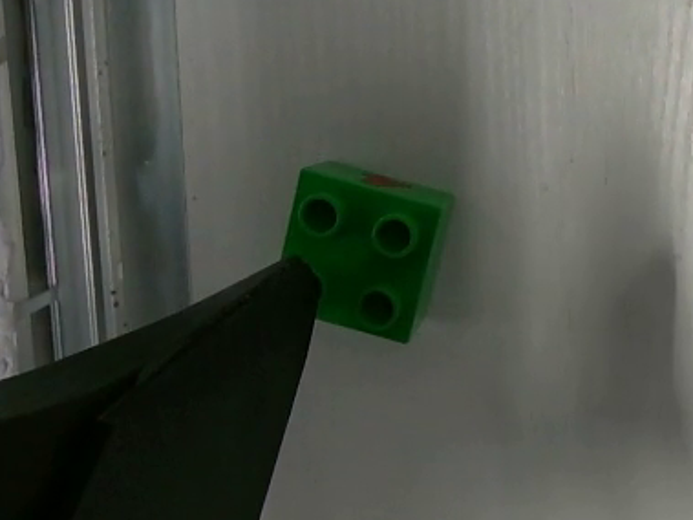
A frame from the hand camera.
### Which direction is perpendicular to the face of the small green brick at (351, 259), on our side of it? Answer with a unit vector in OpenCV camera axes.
x=-0.31, y=0.19, z=-0.93

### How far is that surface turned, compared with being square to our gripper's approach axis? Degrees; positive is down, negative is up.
-45

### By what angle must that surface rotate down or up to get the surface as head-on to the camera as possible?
turn it 11° up

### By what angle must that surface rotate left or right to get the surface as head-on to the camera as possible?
turn it 18° right

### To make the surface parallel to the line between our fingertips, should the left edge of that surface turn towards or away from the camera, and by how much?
turn it 3° towards the camera

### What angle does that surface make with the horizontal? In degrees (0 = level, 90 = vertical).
2°

